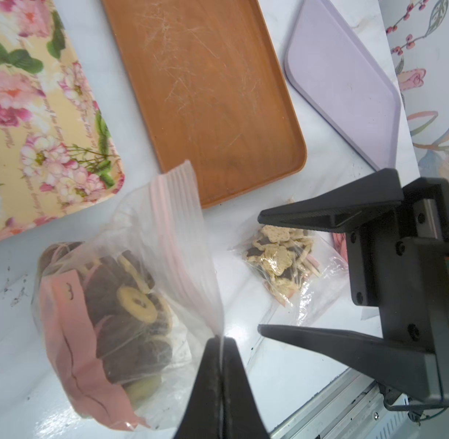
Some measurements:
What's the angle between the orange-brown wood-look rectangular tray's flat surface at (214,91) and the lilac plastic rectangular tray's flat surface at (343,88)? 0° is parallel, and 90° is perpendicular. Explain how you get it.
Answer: Normal (right, down, forward): [0.51, -0.13, -0.85]
Other normal: [0.51, -0.14, -0.85]
Result: 0°
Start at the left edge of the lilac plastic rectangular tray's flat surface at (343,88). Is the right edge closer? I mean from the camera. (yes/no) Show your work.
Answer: Normal (right, down, forward): [0.51, -0.14, -0.85]
Result: no
